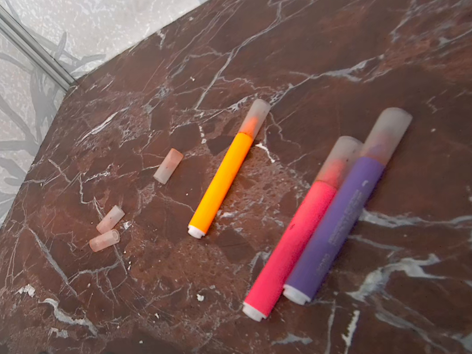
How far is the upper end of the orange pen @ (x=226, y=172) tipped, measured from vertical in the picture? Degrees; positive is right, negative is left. 28
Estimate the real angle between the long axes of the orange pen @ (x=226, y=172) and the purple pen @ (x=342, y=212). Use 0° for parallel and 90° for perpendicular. 3°
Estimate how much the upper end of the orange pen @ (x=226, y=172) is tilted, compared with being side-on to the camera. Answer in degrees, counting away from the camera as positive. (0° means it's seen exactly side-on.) 24
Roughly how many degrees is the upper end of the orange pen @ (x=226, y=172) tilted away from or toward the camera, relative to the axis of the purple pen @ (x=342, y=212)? 2° away from the camera
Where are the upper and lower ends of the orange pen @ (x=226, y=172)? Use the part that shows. (x=263, y=100) and (x=193, y=236)
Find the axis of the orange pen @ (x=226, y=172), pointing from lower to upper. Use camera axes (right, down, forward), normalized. x=0.40, y=-0.83, z=0.39
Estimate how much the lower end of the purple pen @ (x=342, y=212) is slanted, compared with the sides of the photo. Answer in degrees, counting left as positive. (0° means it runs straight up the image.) 28
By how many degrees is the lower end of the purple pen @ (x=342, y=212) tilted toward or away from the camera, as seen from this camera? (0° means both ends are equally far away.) 23° toward the camera
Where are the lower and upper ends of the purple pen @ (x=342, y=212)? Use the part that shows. (x=294, y=302) and (x=399, y=108)
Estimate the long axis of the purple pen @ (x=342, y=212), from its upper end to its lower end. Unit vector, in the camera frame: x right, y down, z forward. x=-0.44, y=0.83, z=-0.35
